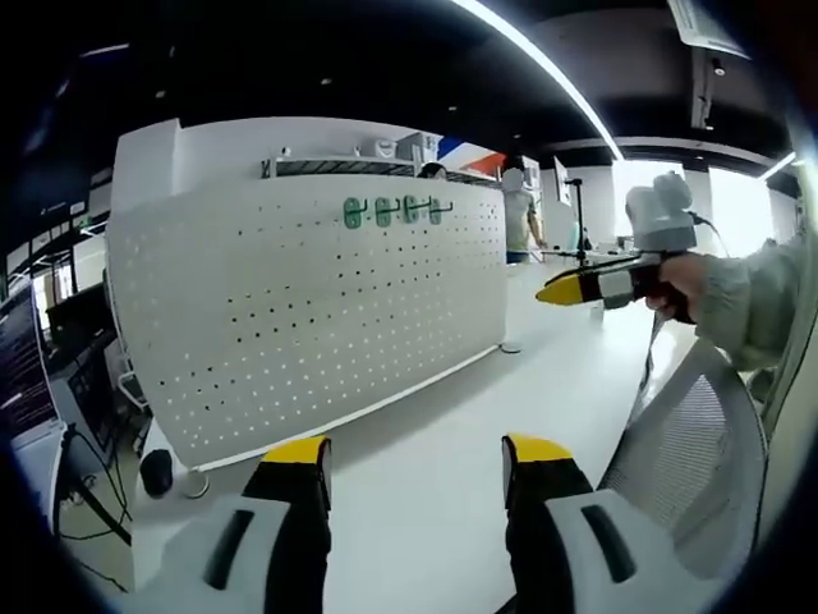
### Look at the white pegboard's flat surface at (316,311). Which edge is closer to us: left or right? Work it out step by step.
Normal (right, down, forward): [0.60, 0.17, -0.78]
Result: left

